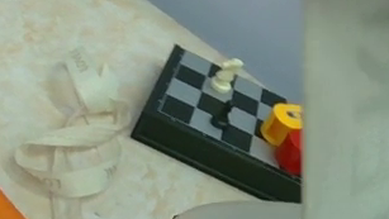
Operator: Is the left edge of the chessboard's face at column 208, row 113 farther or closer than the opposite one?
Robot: Closer.
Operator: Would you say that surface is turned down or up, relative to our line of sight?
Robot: Up.
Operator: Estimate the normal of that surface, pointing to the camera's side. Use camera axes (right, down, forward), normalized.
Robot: (0.39, -0.73, -0.56)
